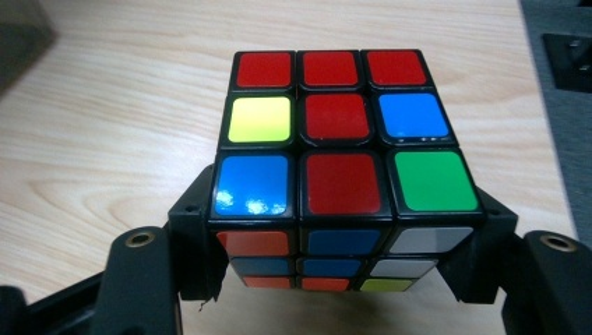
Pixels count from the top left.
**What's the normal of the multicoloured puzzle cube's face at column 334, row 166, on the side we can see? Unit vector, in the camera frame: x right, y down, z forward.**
(-0.04, -0.50, -0.87)

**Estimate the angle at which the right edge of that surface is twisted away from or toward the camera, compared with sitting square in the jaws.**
Toward by 3 degrees

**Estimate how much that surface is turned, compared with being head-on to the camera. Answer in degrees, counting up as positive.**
30

